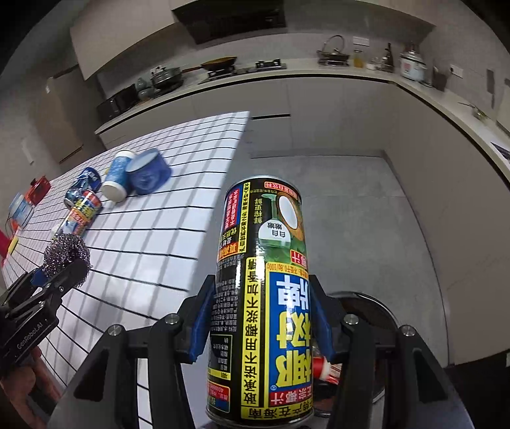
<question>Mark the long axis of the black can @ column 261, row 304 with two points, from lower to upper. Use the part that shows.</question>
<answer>column 259, row 427 and column 263, row 176</answer>
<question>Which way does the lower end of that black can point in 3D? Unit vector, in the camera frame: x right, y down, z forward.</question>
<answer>(-0.03, 0.82, -0.57)</answer>
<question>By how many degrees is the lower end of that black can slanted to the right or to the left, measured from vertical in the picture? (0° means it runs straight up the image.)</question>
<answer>left by 1°</answer>
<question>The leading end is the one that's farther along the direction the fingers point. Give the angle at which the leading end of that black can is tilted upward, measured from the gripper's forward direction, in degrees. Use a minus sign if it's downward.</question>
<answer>44</answer>
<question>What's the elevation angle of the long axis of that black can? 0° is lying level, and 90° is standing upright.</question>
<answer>7°</answer>
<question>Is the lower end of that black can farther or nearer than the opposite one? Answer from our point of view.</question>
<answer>nearer</answer>
